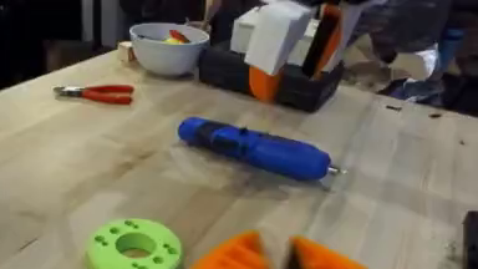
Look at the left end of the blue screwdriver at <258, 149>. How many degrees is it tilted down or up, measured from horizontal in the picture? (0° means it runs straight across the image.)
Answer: 16 degrees up.
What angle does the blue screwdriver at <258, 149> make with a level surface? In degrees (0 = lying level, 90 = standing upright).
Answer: 2 degrees.
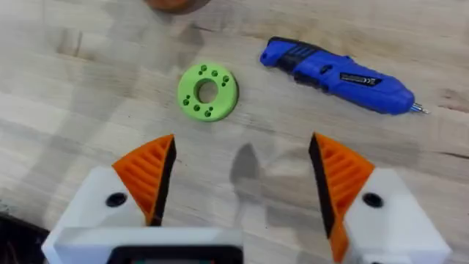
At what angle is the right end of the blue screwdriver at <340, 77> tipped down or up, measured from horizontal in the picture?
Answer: 22 degrees down.
